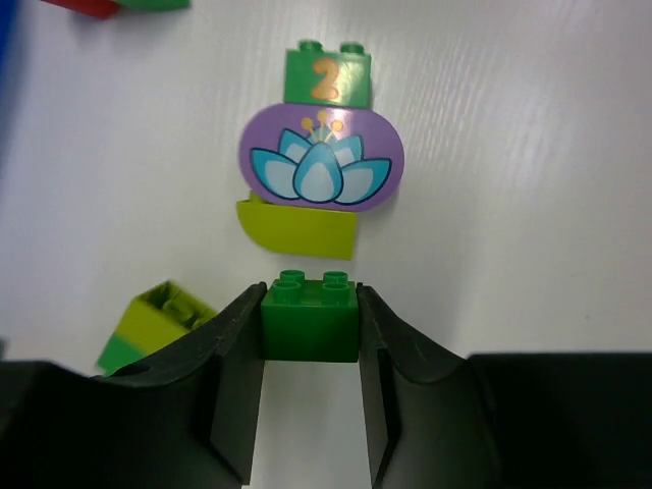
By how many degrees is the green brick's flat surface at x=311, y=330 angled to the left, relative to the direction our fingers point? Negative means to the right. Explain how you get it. Normal (right, down, forward): x=-0.02, y=0.24, z=-0.97
Fingers: x=0.00, y=-0.76, z=0.65
Result: 1
